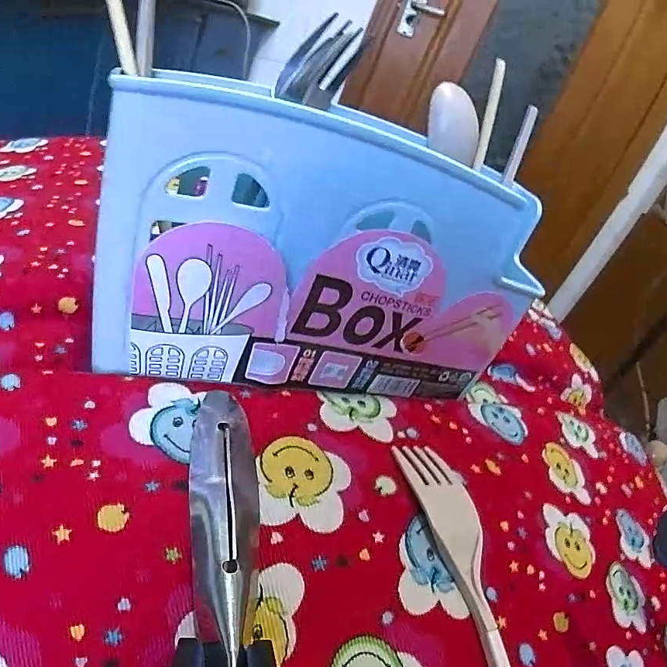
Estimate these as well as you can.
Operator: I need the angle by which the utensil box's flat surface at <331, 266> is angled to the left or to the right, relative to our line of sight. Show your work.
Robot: Normal (right, down, forward): (0.29, 0.59, -0.75)
Result: Right by 20°.
